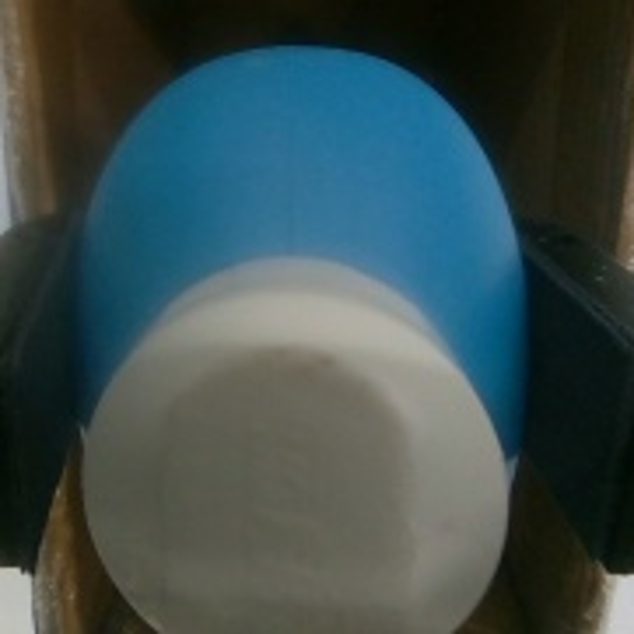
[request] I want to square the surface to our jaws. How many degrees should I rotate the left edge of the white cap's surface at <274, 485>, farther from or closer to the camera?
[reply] Turn it closer to the camera by 6°
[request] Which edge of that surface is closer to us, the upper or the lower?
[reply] The upper edge
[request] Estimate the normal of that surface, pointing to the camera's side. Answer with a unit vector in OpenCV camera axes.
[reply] (0.03, 0.27, -0.96)
